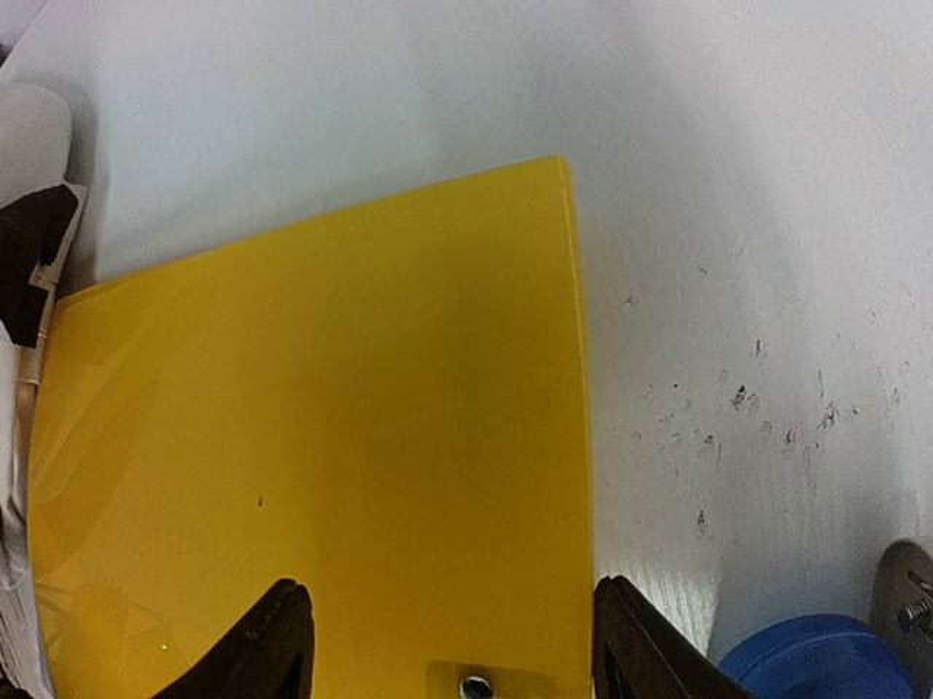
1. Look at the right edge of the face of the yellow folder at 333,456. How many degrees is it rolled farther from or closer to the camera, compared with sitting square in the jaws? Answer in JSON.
{"direction": "closer", "degrees": 15}
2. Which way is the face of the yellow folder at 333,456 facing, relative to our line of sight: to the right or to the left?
Left
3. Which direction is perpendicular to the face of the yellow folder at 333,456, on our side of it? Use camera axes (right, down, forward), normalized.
(-0.23, -0.11, -0.97)
